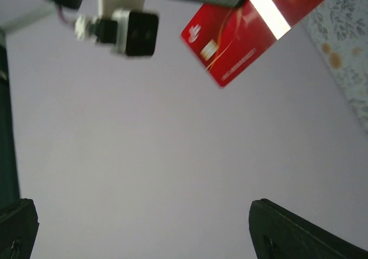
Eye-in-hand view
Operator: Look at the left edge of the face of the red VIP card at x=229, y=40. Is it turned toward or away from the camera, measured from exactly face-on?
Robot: Away from the camera
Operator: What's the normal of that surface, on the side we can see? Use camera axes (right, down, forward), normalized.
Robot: x=-0.58, y=0.26, z=-0.77
